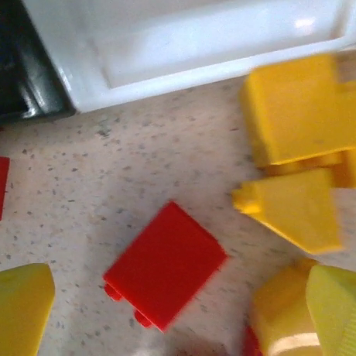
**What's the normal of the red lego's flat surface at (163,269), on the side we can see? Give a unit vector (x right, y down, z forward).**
x=0.00, y=-0.03, z=-1.00

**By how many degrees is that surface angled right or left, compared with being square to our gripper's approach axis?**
0°.

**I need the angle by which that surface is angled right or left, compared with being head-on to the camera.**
Left by 3°.

